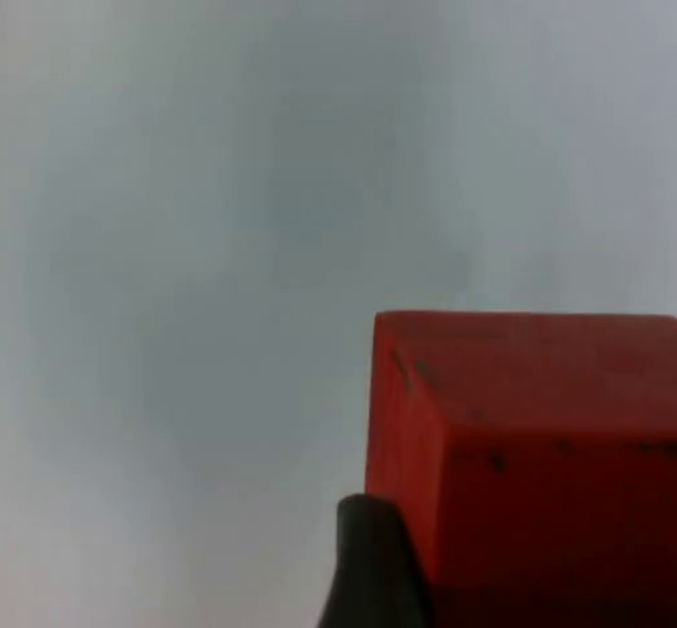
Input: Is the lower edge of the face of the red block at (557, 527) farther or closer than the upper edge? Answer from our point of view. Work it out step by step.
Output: Normal (right, down, forward): [0.06, 0.22, -0.97]
Result: farther
